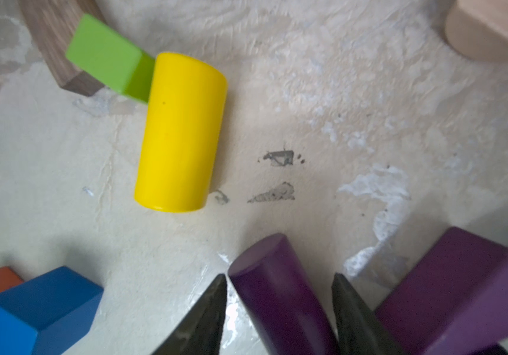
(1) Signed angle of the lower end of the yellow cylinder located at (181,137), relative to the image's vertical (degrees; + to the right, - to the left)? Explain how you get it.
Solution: Ends: lower (168,211); upper (194,58)
Result: -10
